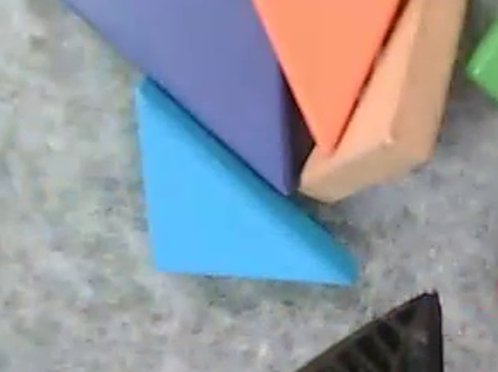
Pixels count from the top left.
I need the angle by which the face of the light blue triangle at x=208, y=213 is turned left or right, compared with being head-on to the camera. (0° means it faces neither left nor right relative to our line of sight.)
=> 17 degrees left
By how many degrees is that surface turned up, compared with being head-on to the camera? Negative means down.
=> -26
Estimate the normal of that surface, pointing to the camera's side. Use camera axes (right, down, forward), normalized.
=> (-0.23, 0.39, -0.89)
